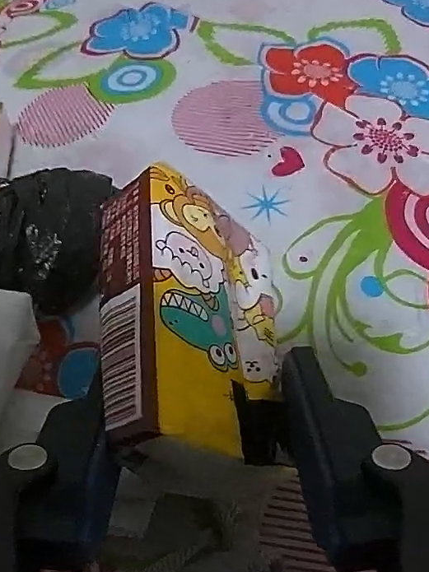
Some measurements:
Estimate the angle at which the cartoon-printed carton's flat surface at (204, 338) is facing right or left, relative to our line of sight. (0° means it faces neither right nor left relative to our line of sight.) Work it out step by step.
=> Normal (right, down, forward): [0.75, -0.35, -0.56]
Result: Right by 51 deg.
